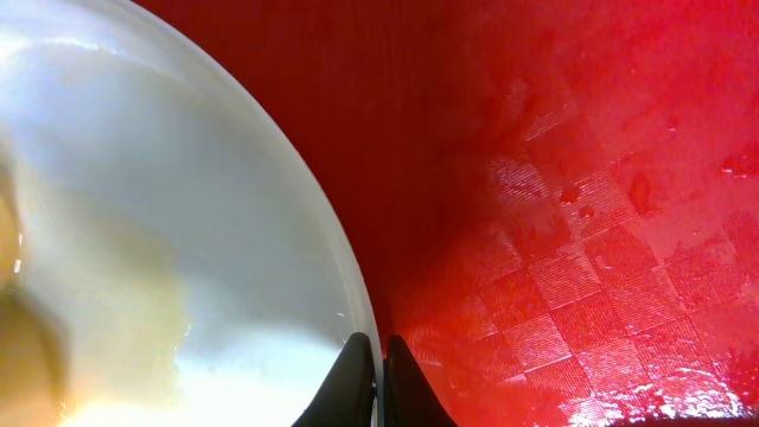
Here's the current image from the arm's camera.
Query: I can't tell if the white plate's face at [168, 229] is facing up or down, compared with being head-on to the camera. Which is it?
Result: Down.
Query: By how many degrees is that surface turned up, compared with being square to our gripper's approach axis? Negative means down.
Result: 12
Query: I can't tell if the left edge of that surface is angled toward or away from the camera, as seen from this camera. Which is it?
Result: Away.
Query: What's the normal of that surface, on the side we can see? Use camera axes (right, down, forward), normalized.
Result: x=-0.19, y=0.21, z=-0.96
